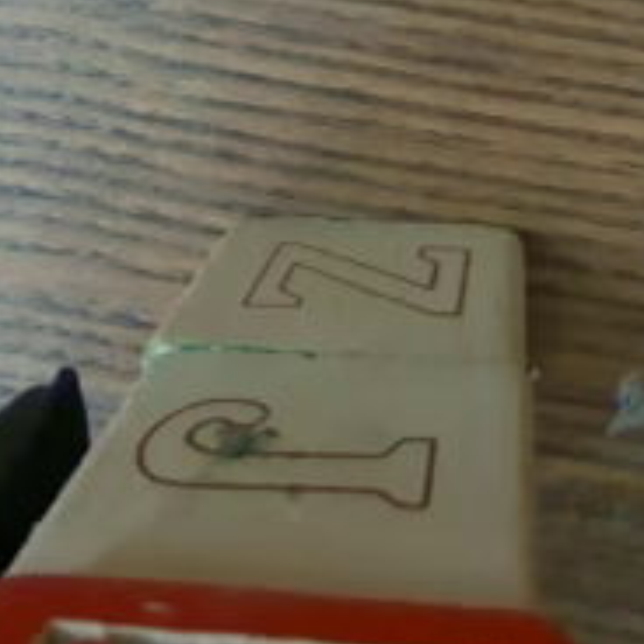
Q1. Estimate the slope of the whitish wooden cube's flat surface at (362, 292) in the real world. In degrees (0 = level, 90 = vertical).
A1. 88°

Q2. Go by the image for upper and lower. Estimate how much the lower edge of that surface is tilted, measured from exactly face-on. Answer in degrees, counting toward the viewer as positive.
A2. 68

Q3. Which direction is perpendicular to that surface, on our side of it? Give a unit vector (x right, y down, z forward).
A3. x=0.00, y=-0.92, z=-0.39

